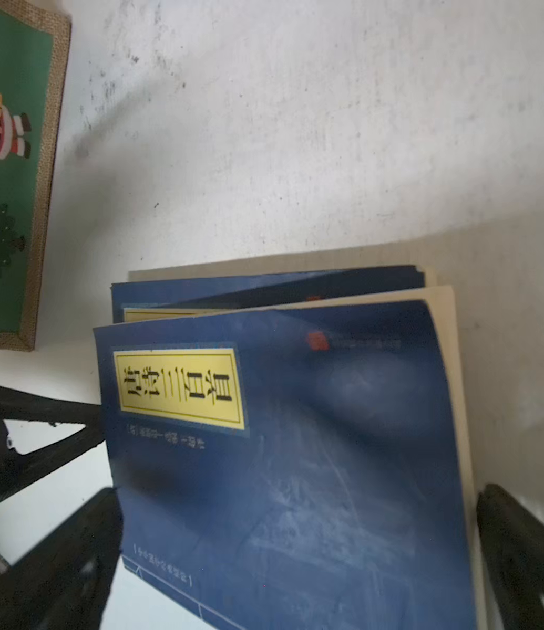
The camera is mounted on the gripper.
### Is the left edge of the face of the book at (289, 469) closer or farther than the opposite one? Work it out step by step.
Normal (right, down, forward): (-0.59, 0.09, -0.80)
Result: farther

